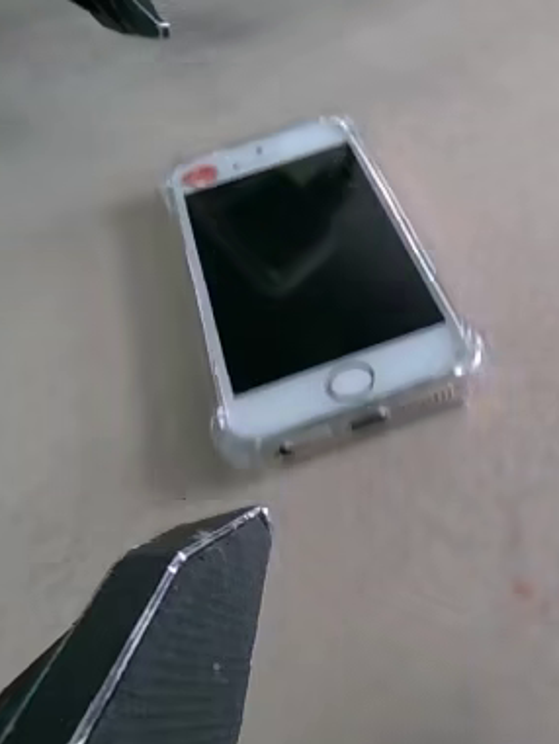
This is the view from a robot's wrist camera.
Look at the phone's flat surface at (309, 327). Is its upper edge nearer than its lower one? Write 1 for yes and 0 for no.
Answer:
0
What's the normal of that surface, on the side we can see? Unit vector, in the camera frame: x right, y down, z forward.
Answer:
x=-0.30, y=-0.67, z=-0.68
